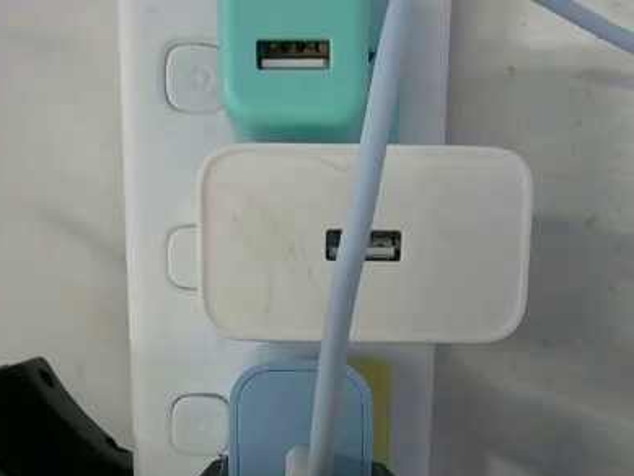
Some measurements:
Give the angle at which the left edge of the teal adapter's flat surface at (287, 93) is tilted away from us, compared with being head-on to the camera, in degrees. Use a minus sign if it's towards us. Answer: 6
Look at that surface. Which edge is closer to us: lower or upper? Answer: lower
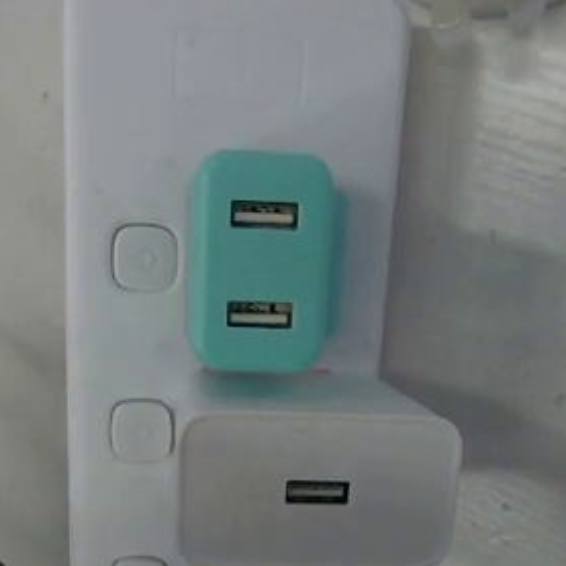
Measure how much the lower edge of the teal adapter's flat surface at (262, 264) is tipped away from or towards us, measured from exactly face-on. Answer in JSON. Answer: {"direction": "towards", "degrees": 3}
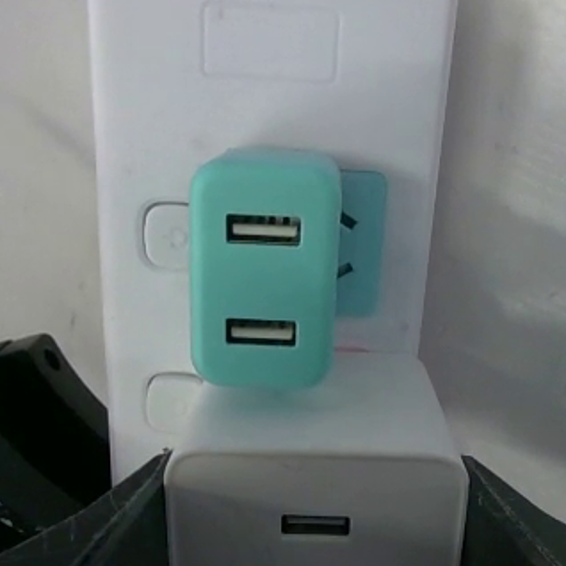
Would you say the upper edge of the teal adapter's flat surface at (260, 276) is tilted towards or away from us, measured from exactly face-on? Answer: towards
